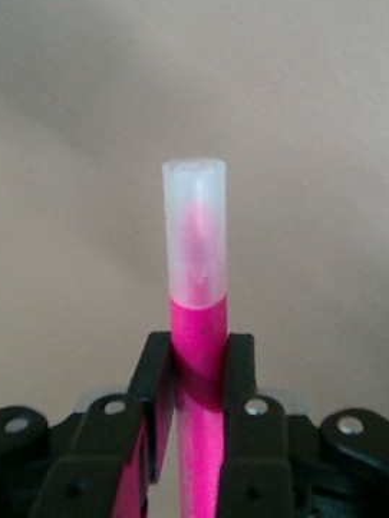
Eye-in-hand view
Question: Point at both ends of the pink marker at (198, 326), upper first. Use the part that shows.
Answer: (192, 159) and (204, 517)

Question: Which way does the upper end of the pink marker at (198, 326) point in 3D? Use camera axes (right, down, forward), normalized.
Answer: (-0.03, -0.92, -0.40)

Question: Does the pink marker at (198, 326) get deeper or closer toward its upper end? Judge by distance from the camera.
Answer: closer

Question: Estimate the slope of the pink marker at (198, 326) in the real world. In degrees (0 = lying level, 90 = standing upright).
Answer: 1 degree

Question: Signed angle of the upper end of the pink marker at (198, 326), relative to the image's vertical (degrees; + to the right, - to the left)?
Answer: -2

